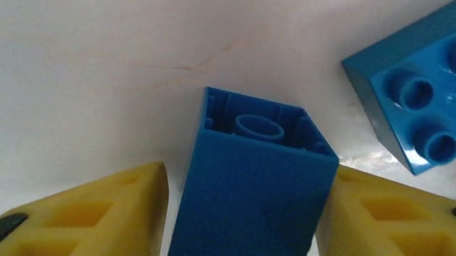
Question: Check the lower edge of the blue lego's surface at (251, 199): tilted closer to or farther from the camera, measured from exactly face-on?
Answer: Farther

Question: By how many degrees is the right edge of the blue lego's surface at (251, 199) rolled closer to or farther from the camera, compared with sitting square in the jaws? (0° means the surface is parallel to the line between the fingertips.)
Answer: 3° farther

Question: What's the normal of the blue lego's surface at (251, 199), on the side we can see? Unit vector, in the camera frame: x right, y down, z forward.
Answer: (0.03, 0.38, -0.93)

